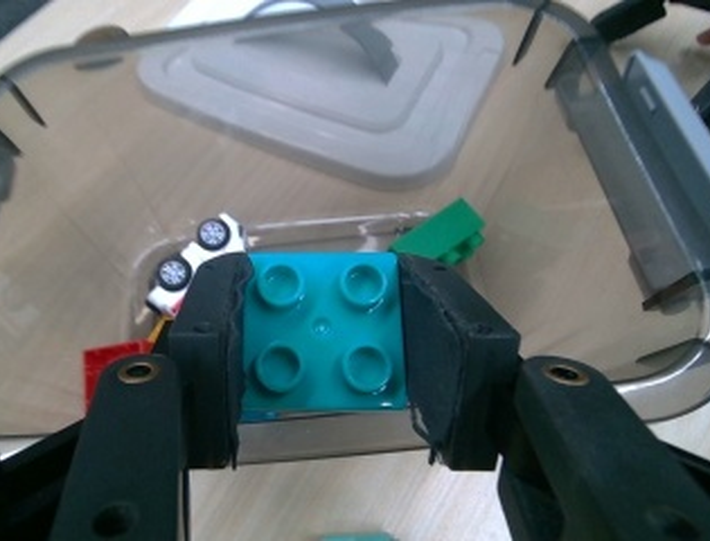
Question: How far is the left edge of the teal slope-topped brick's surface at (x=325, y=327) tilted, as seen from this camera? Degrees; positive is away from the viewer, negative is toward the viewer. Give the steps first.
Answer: Normal (right, down, forward): [0.12, -0.28, -0.95]
Result: -4

